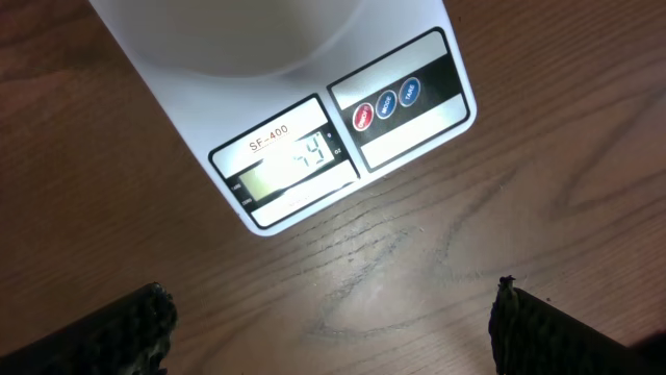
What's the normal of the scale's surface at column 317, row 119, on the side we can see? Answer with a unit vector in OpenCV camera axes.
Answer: (0.15, 0.37, -0.92)
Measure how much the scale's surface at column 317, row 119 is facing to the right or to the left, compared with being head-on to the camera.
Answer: 6° to the right
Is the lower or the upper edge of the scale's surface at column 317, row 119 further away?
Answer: The lower edge
